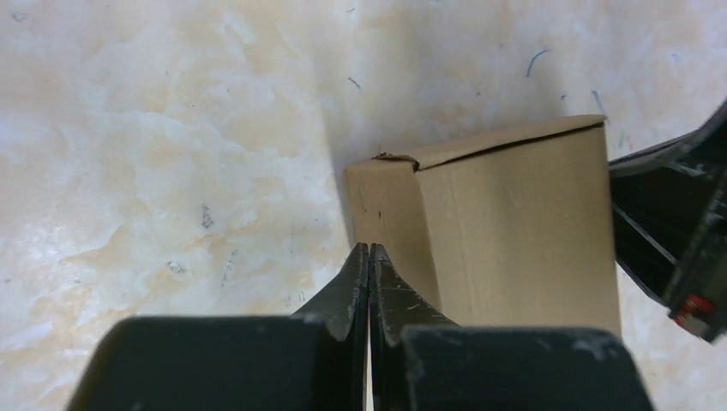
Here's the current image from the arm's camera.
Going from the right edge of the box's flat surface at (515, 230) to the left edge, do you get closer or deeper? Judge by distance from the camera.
closer
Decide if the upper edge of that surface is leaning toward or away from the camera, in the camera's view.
toward
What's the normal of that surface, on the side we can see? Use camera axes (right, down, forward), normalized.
x=0.33, y=0.07, z=-0.94
